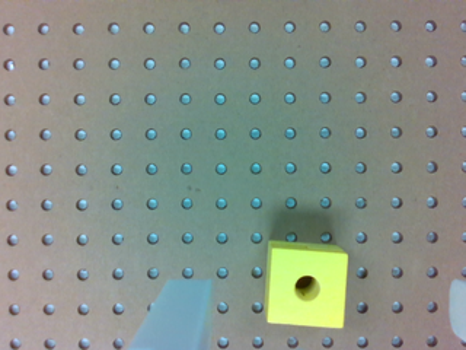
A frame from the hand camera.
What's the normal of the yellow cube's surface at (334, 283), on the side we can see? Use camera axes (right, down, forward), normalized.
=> (-0.01, 0.03, -1.00)
